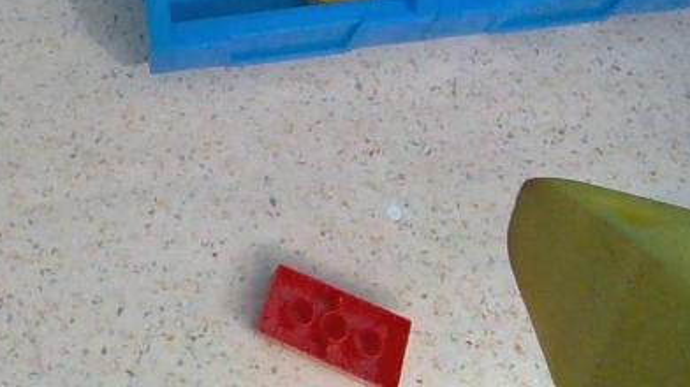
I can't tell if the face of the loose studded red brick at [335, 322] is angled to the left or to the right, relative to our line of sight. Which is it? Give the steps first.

Normal (right, down, forward): (0.19, -0.17, -0.97)
Result: to the right

